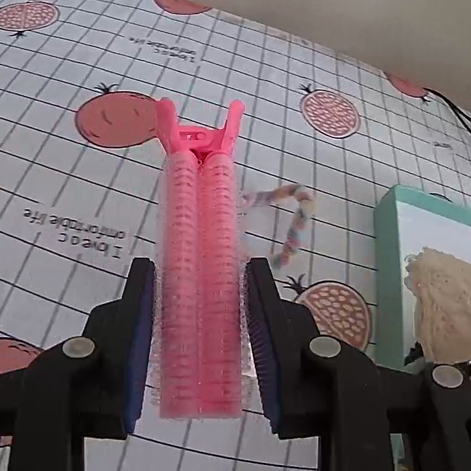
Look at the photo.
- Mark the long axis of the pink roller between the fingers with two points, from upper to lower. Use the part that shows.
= (199, 98) and (200, 417)
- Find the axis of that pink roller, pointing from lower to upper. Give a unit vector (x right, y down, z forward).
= (-0.05, -0.90, 0.43)
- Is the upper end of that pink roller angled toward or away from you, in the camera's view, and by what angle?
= away by 26°
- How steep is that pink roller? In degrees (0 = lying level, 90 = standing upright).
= 5°
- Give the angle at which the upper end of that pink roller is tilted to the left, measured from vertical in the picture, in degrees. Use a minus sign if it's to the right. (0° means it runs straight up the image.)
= 0
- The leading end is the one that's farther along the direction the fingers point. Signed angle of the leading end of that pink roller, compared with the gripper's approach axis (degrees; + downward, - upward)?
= -39
